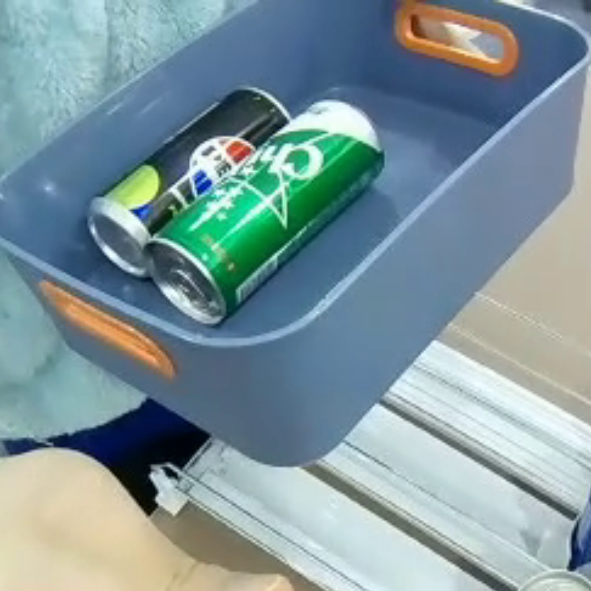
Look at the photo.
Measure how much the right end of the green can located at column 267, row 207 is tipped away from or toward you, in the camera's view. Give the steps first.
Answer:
Ends: right column 372, row 124; left column 166, row 295
Axis, left to right (right, down, forward): x=0.66, y=-0.62, z=0.43
Result: 29° away from me
